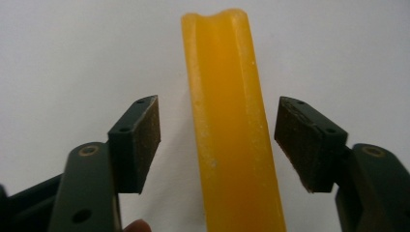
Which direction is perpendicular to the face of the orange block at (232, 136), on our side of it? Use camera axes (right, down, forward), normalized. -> [-0.04, -0.12, -0.99]
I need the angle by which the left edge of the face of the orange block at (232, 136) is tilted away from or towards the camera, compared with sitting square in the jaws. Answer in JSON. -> {"direction": "away", "degrees": 2}
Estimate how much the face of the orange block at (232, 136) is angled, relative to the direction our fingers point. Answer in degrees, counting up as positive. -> 24
